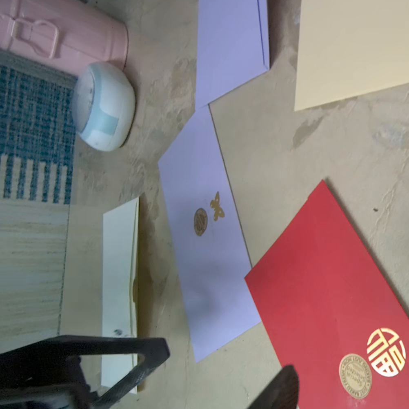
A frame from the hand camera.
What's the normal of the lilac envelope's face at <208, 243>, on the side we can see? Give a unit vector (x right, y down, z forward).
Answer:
[-0.88, -0.11, -0.46]
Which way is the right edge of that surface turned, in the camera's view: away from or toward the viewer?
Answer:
toward the viewer
